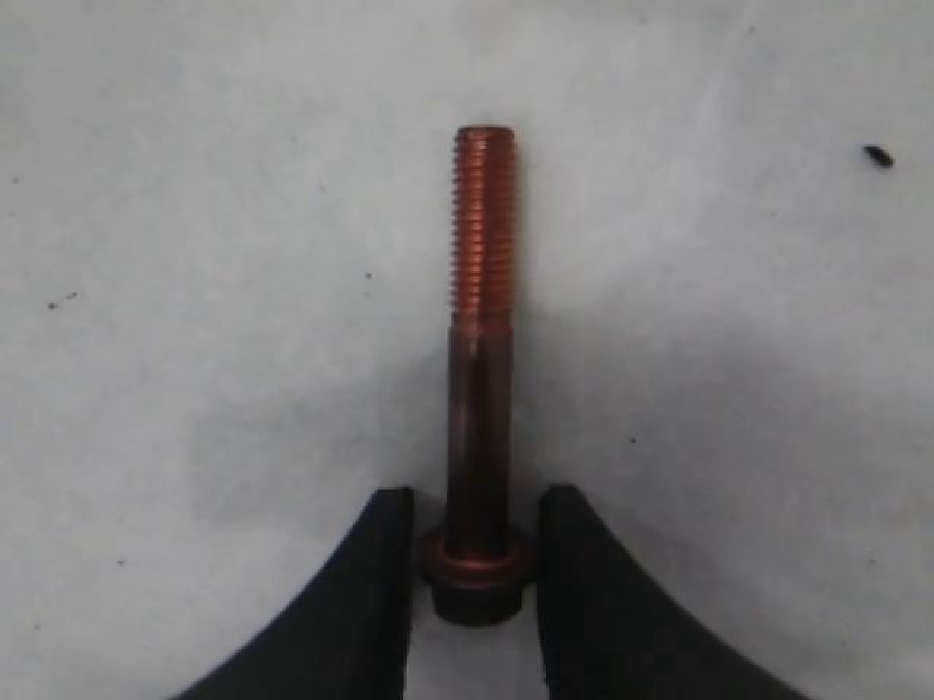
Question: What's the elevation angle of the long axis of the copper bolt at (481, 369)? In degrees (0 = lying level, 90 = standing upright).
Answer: 4 deg

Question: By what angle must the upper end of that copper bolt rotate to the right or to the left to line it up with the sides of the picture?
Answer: Turn it 2 deg left

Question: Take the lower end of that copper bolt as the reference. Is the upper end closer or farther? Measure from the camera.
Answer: Closer

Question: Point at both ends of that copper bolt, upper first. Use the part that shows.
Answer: (489, 127) and (473, 626)

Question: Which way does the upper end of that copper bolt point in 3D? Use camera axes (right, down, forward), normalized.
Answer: (0.03, -0.98, -0.22)

